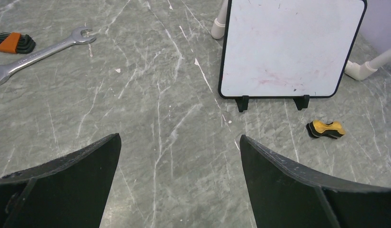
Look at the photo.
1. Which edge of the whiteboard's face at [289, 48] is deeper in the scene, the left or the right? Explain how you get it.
Normal (right, down, forward): (0.24, 0.39, -0.89)
Result: the right edge
